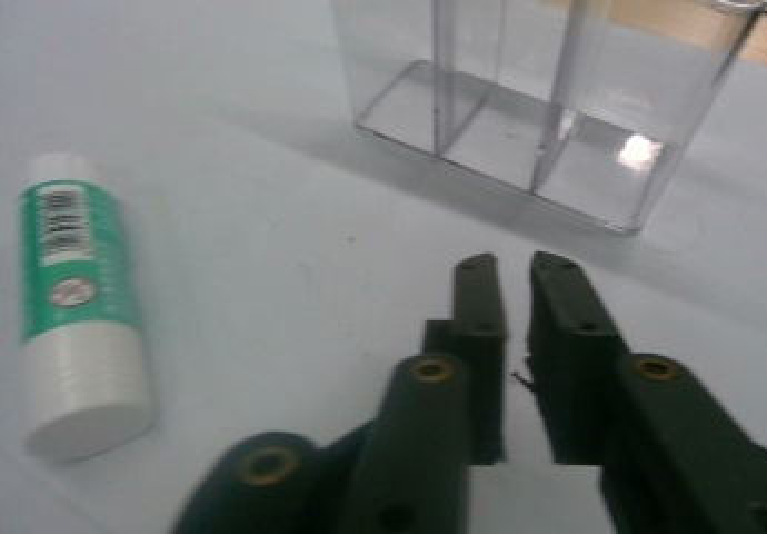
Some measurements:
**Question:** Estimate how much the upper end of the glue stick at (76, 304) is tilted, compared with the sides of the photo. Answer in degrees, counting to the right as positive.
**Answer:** -5

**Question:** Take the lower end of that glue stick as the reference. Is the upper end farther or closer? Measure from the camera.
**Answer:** farther

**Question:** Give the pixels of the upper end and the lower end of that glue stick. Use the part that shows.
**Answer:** (63, 153) and (89, 455)

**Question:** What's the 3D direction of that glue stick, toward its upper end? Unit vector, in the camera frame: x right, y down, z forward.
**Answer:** (-0.36, -0.76, 0.54)

